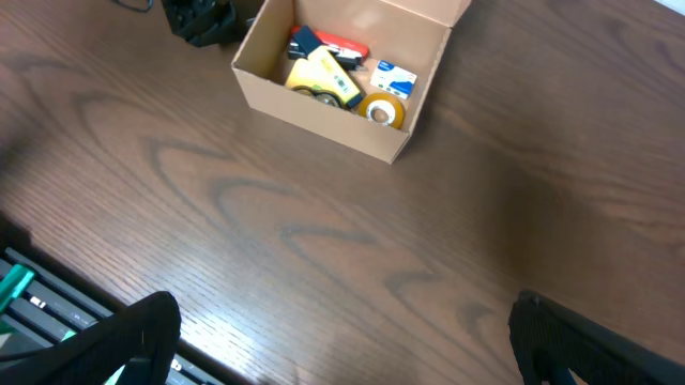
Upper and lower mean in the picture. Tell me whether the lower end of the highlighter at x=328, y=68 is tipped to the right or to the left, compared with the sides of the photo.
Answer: To the right
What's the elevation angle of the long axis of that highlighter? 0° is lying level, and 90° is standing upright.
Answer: 6 deg
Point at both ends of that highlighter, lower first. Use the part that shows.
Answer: x=357, y=104 and x=298, y=30
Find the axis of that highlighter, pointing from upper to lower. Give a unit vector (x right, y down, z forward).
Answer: x=0.62, y=0.79, z=-0.02
